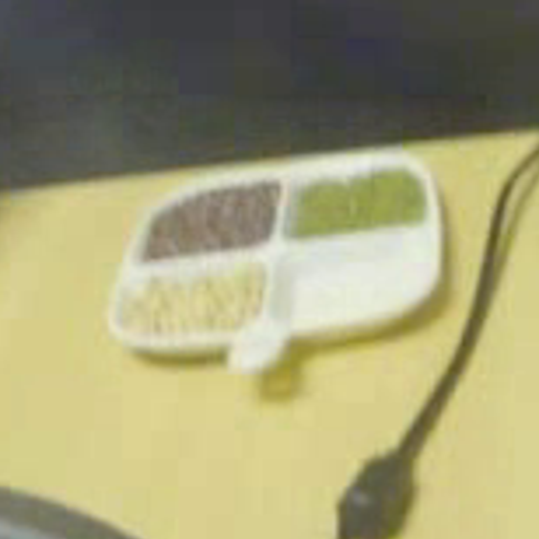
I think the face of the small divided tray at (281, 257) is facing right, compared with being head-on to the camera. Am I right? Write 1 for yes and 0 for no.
0
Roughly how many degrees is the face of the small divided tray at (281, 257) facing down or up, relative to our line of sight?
56 deg up
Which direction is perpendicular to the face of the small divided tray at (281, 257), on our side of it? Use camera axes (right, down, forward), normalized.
[-0.22, -0.80, -0.56]
